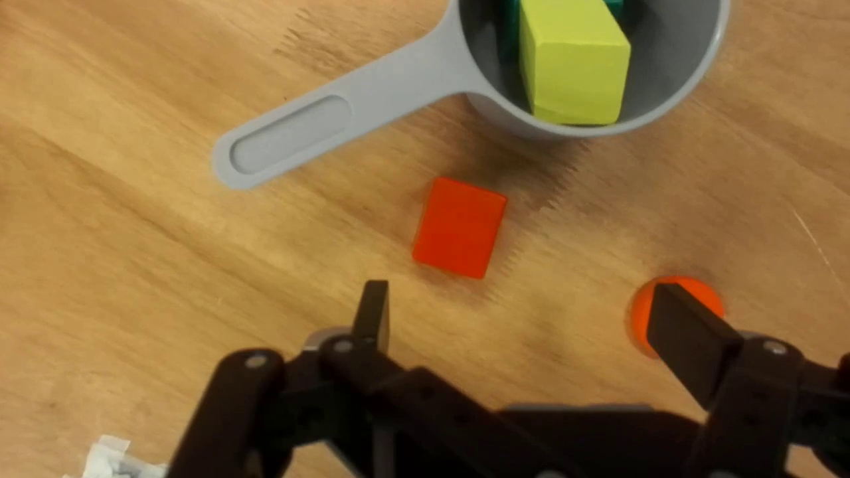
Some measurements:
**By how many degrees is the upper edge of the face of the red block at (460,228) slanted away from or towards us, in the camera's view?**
towards us by 4°

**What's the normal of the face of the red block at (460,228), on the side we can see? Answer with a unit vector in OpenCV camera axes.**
[0.00, 0.09, -1.00]

